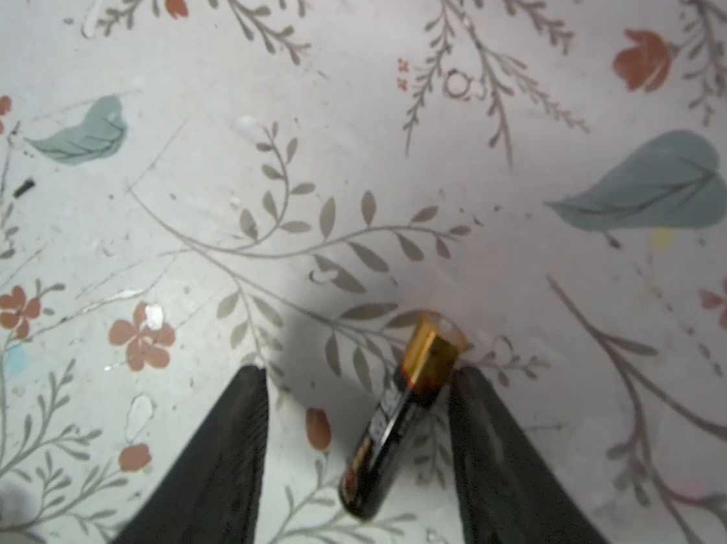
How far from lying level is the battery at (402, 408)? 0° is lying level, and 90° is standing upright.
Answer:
2 deg
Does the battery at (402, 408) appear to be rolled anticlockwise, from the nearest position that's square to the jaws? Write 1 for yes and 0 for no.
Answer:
0
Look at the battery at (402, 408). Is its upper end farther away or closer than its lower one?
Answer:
Closer
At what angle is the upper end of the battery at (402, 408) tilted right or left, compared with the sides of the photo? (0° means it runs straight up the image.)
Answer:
Right by 28 deg
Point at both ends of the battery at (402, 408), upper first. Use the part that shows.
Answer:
(449, 320) and (346, 510)
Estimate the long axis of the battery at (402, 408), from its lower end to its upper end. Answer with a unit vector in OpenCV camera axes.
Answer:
x=0.47, y=-0.83, z=-0.30
